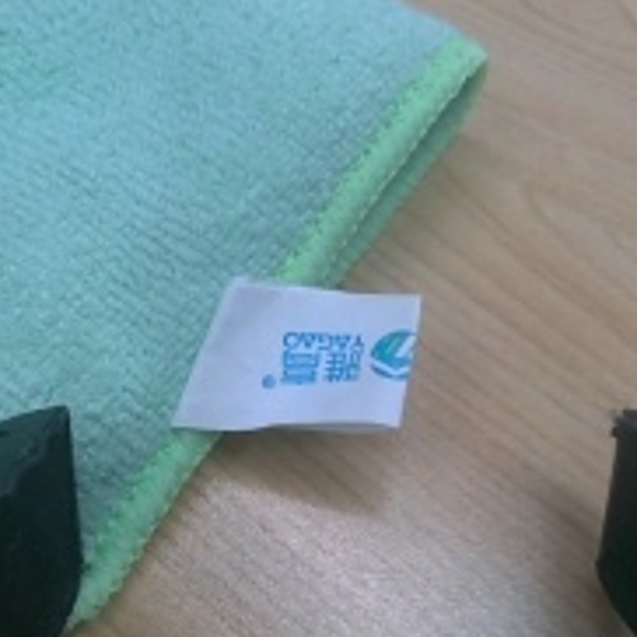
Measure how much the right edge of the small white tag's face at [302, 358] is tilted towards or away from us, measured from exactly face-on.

towards by 7°

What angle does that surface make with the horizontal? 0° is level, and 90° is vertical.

18°

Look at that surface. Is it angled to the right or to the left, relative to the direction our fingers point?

left

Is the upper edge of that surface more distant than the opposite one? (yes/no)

yes

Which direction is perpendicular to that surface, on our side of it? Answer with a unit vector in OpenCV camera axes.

x=-0.09, y=-0.30, z=-0.95

